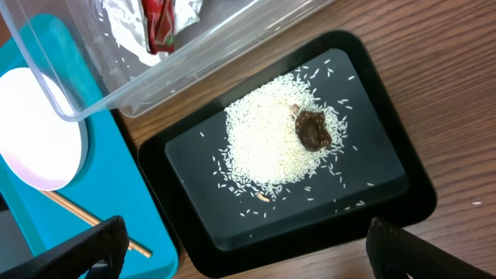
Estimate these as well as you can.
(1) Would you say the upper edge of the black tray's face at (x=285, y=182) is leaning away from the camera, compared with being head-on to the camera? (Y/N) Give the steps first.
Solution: Normal (right, down, forward): [-0.29, 0.22, -0.93]
Result: N
